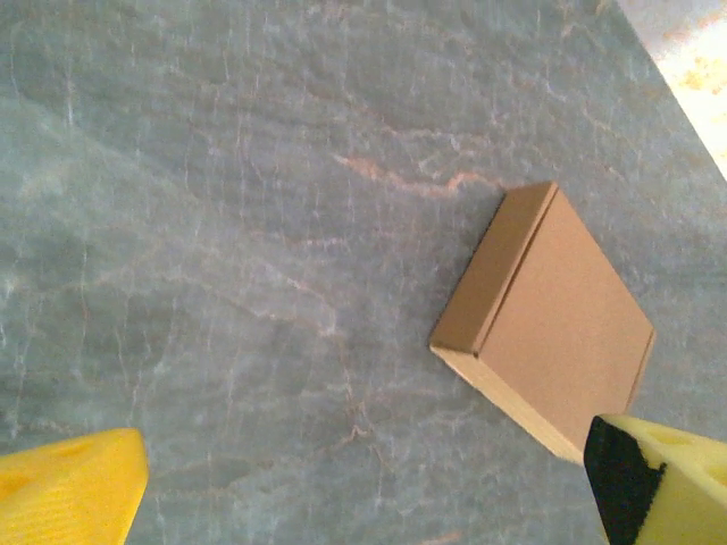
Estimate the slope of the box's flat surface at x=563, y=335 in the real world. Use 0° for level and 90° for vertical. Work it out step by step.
Normal (right, down, forward): (0.56, 0.01, -0.83)
Up: (0.56, 0.03, -0.83)
Result: 1°.
